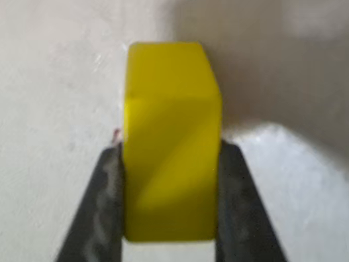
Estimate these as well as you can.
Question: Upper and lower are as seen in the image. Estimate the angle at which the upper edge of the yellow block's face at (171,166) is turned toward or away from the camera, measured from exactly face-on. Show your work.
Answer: Normal (right, down, forward): (0.03, 0.39, -0.92)
Result: toward by 27°

